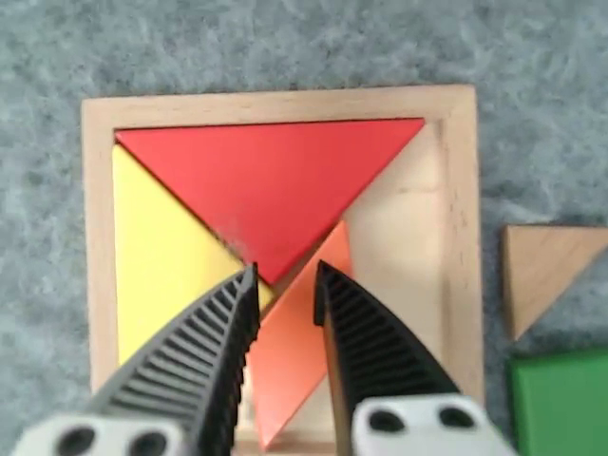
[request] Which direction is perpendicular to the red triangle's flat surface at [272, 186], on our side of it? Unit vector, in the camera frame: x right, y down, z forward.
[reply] x=-0.03, y=-0.04, z=-1.00
